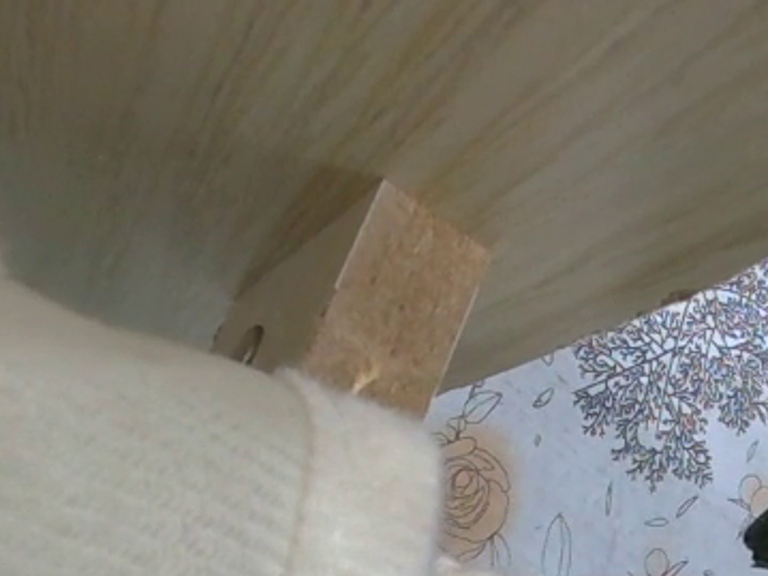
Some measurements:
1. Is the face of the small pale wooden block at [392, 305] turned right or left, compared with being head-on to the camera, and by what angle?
15° right
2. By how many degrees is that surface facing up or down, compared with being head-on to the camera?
14° up
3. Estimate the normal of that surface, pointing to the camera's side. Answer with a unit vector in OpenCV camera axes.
x=0.25, y=-0.25, z=-0.93
